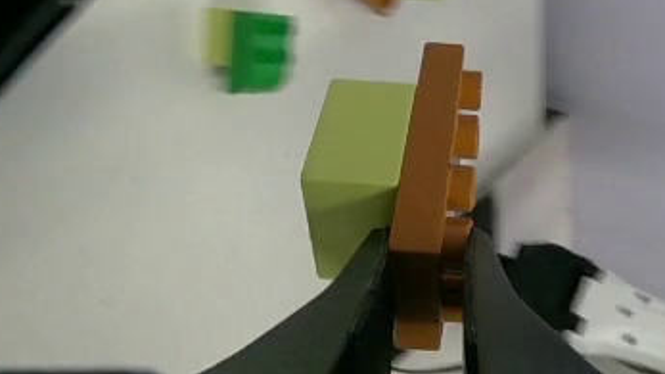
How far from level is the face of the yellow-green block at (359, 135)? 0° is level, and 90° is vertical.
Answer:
79 deg
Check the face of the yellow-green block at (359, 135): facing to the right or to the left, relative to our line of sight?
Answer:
To the left
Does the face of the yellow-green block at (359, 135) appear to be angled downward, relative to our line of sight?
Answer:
No
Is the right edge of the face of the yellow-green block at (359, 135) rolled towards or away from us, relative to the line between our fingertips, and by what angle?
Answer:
Towards us by 1 deg
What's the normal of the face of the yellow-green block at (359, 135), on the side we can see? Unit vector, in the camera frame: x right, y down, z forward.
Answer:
[-0.14, -0.68, -0.72]
